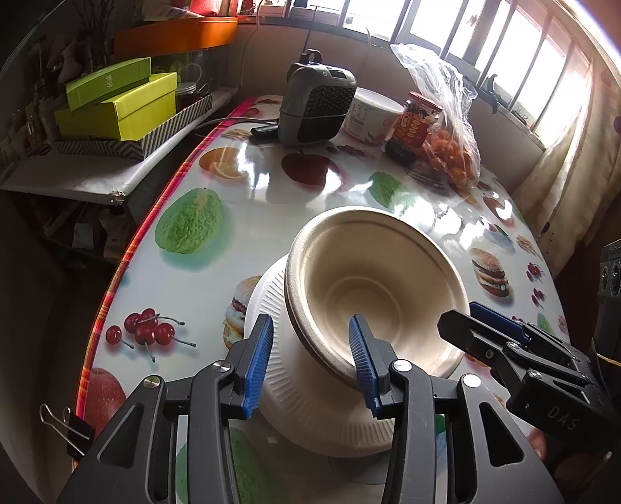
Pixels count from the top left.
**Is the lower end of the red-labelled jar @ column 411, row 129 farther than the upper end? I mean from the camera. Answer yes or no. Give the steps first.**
Ends: lower column 396, row 161; upper column 426, row 98
Axis, upper to lower (right, down, forward): x=-0.20, y=0.58, z=0.79
Result: Yes.

